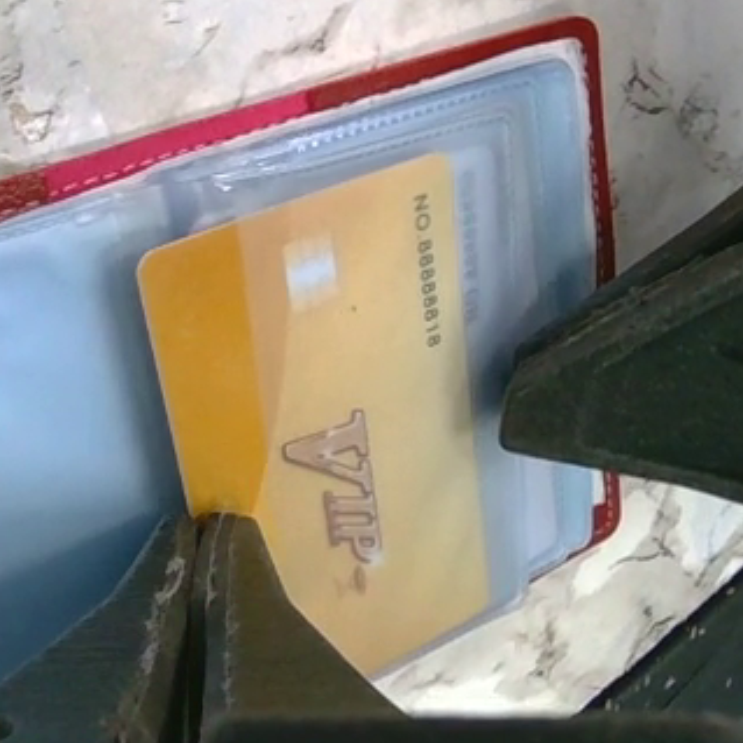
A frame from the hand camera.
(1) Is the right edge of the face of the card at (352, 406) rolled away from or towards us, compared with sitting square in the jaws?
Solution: Away.
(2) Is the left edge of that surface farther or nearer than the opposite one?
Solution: Nearer.
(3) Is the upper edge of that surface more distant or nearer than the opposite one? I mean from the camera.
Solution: Nearer.
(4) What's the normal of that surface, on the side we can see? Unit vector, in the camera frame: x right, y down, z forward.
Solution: x=0.62, y=0.19, z=-0.76
